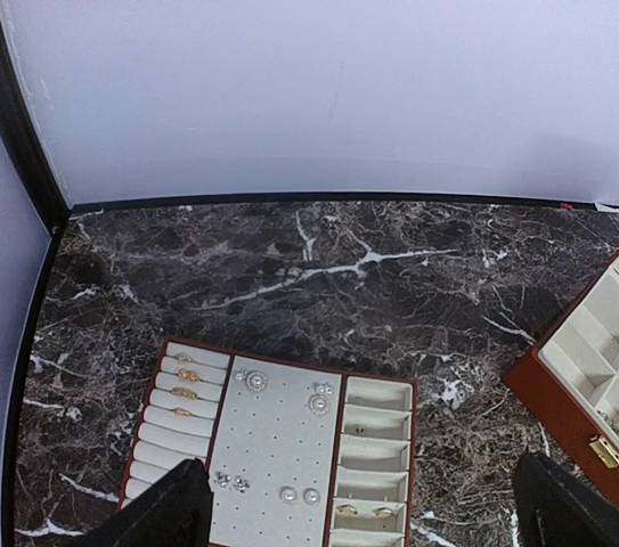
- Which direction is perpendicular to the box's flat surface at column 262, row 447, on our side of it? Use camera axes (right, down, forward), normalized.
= x=0.07, y=-0.60, z=-0.80
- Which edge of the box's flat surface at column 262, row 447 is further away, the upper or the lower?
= Upper
